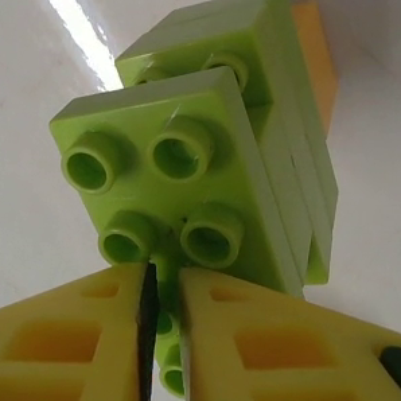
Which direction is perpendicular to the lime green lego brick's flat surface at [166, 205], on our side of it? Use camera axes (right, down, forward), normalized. [-0.19, 0.54, -0.82]
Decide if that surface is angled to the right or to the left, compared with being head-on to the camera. To the left
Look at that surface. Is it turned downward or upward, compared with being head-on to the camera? Downward
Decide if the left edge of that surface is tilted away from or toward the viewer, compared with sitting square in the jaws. Away from the viewer
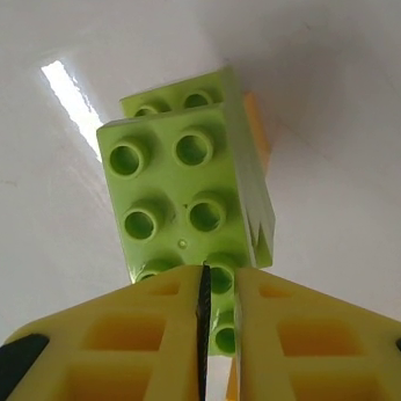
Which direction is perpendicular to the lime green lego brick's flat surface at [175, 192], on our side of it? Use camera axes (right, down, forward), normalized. [-0.17, 0.24, -0.95]
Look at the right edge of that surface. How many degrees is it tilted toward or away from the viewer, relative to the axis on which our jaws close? 8 degrees toward the viewer
